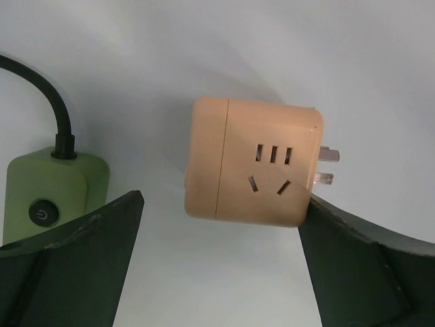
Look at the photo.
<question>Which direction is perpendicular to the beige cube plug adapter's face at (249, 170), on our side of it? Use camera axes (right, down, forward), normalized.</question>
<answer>(-0.03, 0.18, -0.98)</answer>
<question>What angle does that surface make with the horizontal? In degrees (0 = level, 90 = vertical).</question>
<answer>3 deg</answer>
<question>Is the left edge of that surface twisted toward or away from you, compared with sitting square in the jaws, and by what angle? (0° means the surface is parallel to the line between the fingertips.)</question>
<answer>2 deg away</answer>
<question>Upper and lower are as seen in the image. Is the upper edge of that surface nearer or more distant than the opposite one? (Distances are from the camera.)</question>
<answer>nearer</answer>
